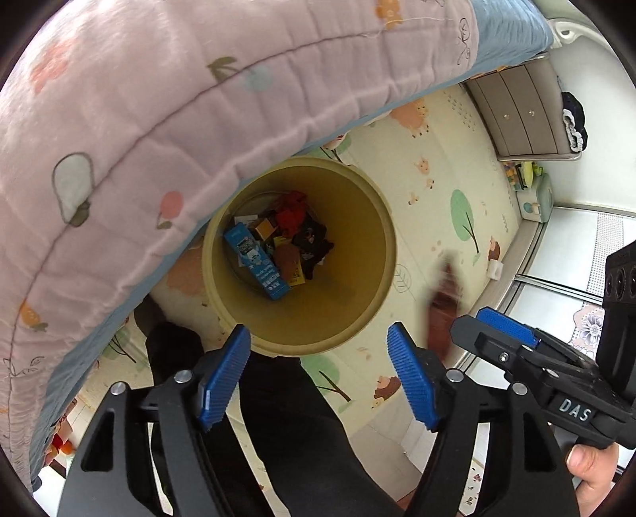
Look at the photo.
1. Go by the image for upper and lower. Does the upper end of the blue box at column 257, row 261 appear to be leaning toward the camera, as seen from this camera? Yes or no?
yes
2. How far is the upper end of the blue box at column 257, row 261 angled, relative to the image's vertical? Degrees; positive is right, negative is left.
-37
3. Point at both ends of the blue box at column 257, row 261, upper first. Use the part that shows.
column 232, row 227 and column 283, row 295
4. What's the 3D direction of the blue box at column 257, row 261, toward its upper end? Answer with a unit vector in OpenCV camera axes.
x=-0.51, y=-0.79, z=-0.34
